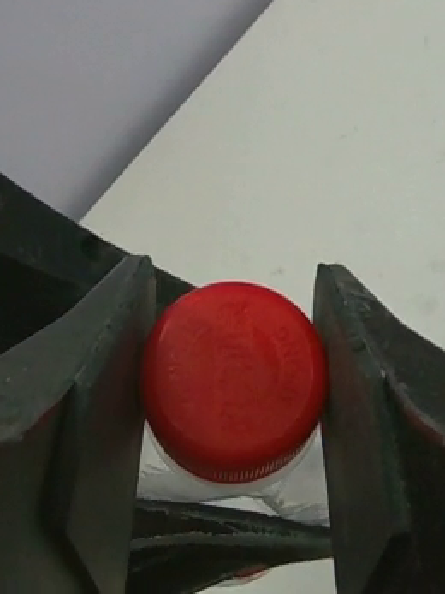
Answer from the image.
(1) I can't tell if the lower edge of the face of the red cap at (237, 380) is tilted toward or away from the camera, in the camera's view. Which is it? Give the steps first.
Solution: Normal (right, down, forward): x=0.00, y=-0.30, z=-0.95
Result: Toward
